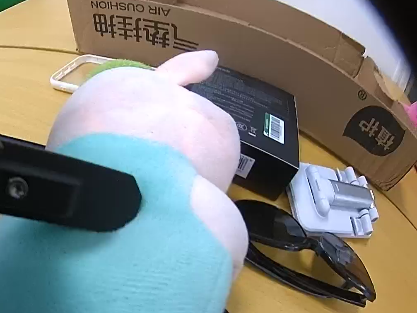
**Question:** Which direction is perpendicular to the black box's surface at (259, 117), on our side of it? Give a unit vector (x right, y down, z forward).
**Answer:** (0.25, -0.67, -0.69)

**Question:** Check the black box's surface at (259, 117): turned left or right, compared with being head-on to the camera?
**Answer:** Right

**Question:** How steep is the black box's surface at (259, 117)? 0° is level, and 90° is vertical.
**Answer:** 2°

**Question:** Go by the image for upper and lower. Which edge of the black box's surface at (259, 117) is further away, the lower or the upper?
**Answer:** The upper edge

